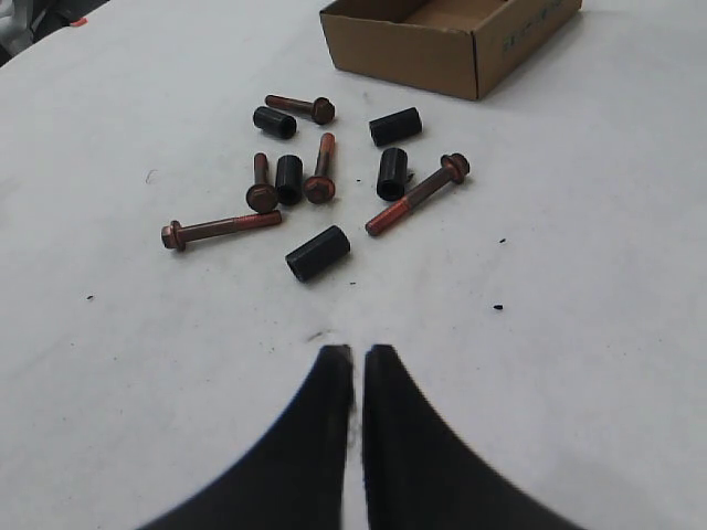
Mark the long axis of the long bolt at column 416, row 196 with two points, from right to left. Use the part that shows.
column 465, row 158 and column 368, row 233
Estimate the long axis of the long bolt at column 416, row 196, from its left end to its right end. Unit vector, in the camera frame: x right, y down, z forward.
(0.77, -0.60, 0.22)
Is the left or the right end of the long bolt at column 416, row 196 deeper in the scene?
Right.
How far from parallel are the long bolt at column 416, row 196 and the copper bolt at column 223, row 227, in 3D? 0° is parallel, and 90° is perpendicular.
31 deg.
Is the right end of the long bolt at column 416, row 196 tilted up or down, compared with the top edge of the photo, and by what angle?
Up by 38 deg.
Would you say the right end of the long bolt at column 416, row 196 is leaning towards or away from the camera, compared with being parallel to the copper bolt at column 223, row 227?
Away.
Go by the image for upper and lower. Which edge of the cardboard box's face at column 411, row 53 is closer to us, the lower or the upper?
Upper.
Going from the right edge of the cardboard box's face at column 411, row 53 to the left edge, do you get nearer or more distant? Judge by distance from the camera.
More distant.
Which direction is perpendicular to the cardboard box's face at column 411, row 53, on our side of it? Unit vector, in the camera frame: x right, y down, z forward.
(-0.64, 0.66, -0.39)
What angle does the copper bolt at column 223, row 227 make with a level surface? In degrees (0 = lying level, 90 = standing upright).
4 deg.
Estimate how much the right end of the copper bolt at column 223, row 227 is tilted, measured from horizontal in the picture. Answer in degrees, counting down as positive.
-11
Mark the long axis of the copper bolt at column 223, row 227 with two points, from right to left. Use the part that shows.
column 281, row 216 and column 161, row 239
